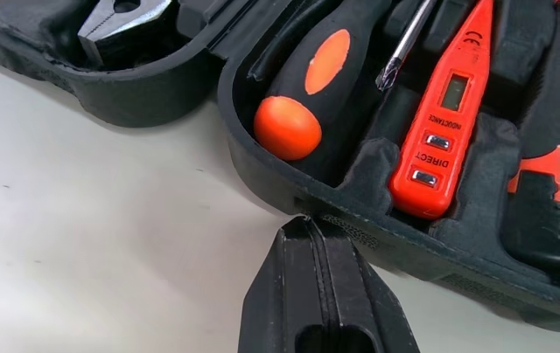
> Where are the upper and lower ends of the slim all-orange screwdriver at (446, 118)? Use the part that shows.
(486, 0) and (413, 215)
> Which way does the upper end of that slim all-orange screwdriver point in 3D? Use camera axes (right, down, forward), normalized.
x=0.42, y=-0.80, z=0.42
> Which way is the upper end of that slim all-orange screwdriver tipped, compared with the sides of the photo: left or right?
right
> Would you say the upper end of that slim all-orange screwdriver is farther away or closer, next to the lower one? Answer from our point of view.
farther away
